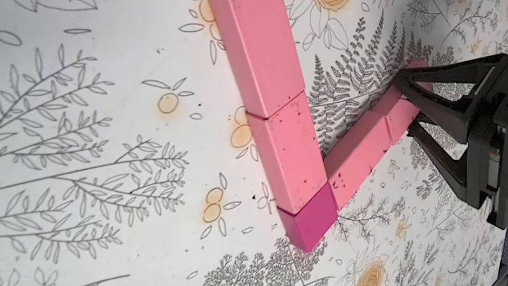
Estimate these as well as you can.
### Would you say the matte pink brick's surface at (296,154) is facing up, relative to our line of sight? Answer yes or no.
no

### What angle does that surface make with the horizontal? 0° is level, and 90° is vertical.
0°

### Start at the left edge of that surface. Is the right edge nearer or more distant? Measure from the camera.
more distant

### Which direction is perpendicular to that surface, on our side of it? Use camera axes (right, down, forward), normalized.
[0.62, 0.28, -0.73]

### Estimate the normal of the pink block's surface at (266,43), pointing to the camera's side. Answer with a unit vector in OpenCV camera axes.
[0.61, 0.28, -0.74]

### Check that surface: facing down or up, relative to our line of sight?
down

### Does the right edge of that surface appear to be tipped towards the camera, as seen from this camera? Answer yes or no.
no

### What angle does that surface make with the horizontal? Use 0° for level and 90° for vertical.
1°

